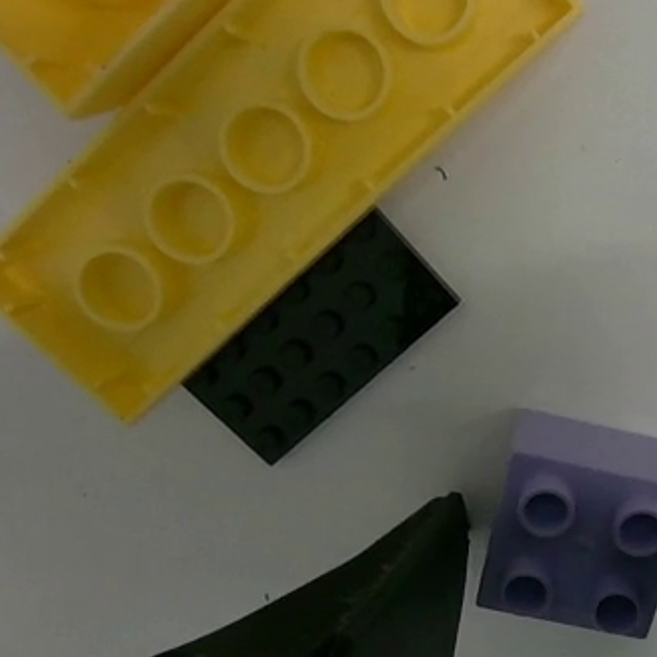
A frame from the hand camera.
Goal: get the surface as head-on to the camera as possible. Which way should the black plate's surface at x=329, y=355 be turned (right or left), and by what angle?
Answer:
turn it right by 15°
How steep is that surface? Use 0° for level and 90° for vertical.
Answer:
3°
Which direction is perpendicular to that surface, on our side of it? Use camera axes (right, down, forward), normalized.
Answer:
x=-0.24, y=0.28, z=-0.93
